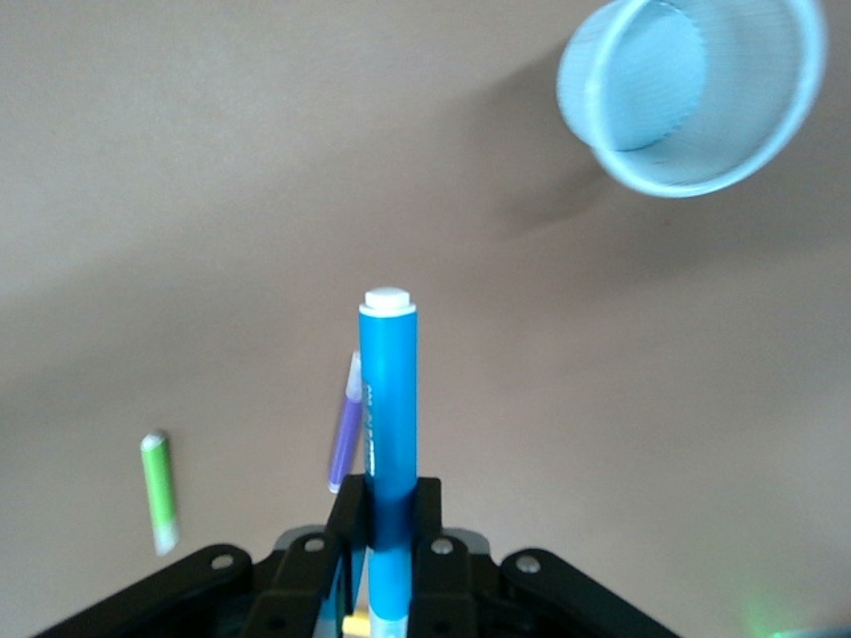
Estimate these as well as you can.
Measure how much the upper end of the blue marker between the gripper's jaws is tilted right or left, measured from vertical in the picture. 1° left
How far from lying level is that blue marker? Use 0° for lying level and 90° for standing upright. 14°
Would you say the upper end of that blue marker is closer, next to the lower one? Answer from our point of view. yes
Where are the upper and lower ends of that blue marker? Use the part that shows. (386,289) and (393,637)
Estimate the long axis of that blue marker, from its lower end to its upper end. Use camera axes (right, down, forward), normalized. x=0.00, y=-0.98, z=-0.21
